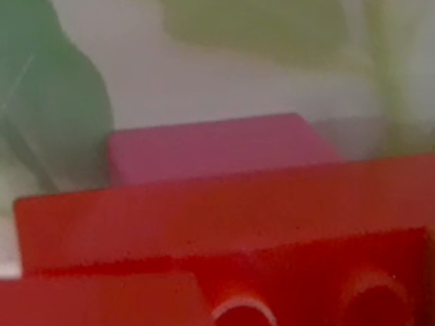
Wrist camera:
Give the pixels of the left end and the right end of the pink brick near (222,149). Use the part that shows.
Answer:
(106,161) and (343,136)
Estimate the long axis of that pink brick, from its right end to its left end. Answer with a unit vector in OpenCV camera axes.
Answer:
x=-0.95, y=0.11, z=-0.29
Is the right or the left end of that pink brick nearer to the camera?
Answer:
the left end
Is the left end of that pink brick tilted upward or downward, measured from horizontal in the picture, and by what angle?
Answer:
downward by 6 degrees
